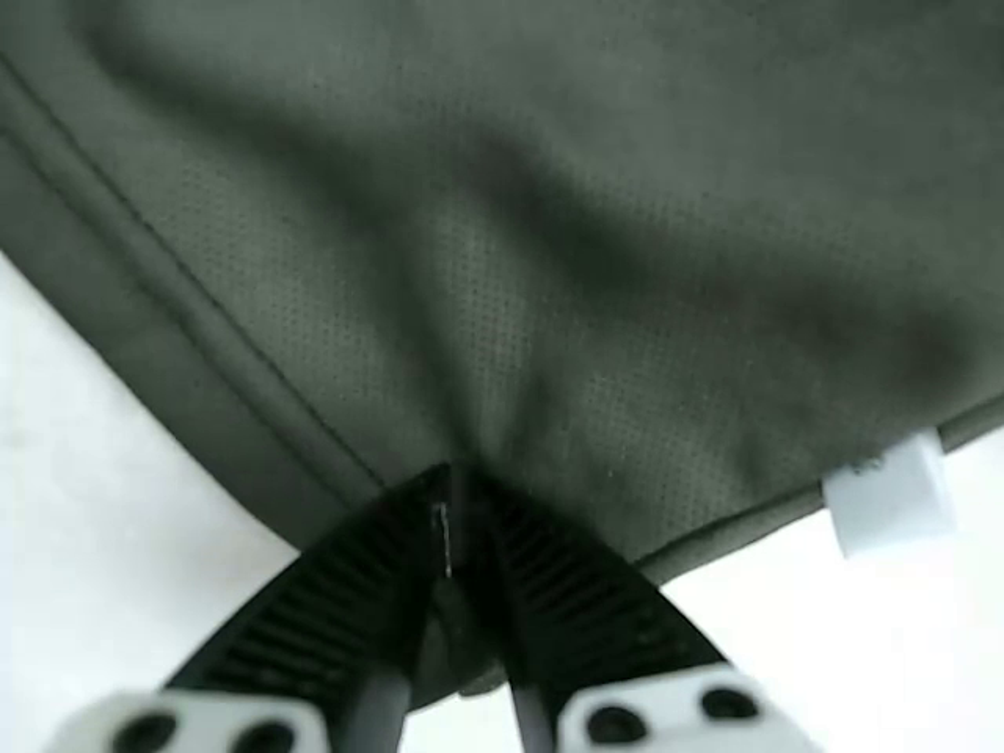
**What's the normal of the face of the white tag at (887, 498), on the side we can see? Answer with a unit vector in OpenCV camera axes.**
(-0.25, 0.10, -0.96)

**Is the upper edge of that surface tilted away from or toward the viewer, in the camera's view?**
toward the viewer

